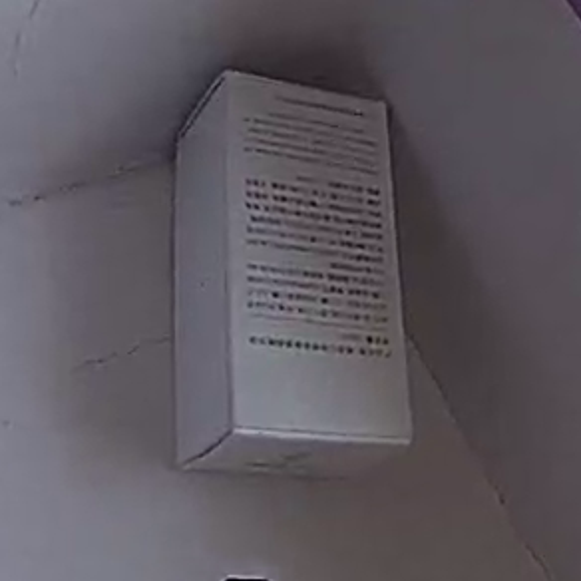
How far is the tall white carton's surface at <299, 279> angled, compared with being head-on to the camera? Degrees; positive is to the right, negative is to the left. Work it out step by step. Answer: Normal (right, down, forward): (0.38, -0.35, -0.85)
Result: 25
